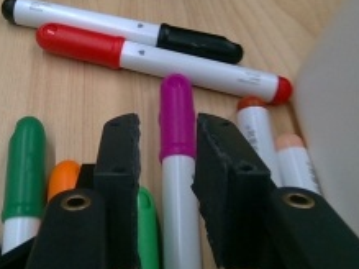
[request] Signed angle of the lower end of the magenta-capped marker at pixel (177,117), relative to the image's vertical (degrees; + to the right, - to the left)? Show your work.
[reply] Ends: lower (177,160); upper (177,74)
Result: 0
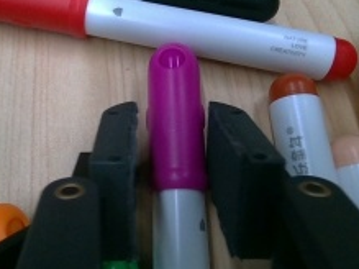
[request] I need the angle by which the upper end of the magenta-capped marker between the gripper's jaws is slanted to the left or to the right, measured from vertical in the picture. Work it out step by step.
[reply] Ends: upper (171,43); lower (178,190)
Result: Left by 3°
